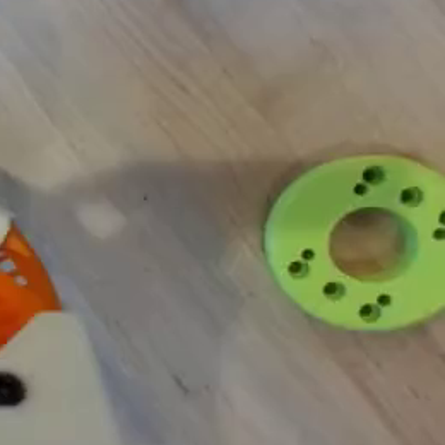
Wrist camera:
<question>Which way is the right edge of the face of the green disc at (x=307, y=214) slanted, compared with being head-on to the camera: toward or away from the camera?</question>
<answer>away</answer>
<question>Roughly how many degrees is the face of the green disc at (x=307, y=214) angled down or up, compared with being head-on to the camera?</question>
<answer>4 degrees down</answer>
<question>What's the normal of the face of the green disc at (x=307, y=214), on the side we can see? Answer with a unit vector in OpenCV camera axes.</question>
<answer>[0.14, 0.08, -0.99]</answer>
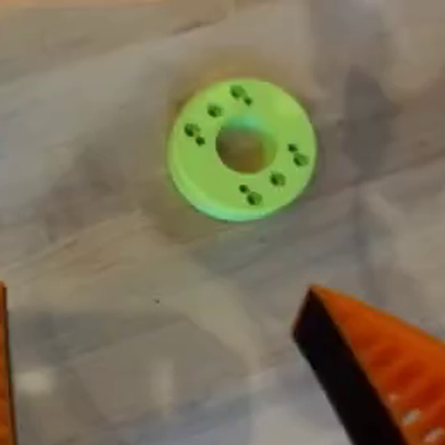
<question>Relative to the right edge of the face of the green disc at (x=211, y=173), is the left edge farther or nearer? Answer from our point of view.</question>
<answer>nearer</answer>
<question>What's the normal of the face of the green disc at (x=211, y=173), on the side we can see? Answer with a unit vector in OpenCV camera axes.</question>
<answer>[0.34, -0.38, -0.86]</answer>
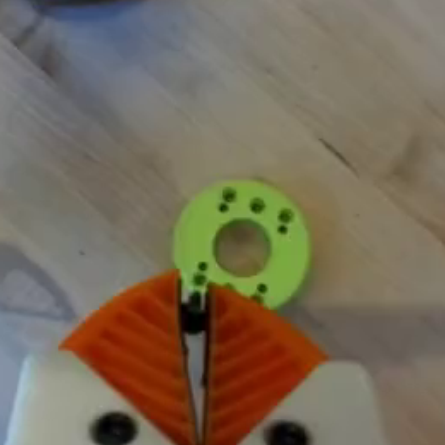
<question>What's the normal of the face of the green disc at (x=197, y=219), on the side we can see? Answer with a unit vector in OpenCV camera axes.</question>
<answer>[0.01, -0.11, -0.99]</answer>
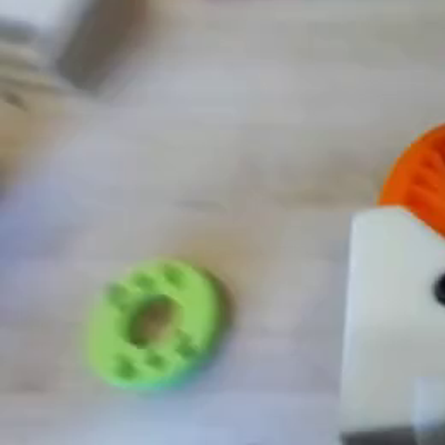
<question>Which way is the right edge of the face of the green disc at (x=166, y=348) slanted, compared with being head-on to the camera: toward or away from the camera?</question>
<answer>toward</answer>
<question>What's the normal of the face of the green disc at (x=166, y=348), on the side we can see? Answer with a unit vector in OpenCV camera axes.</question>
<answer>[-0.40, -0.33, -0.86]</answer>
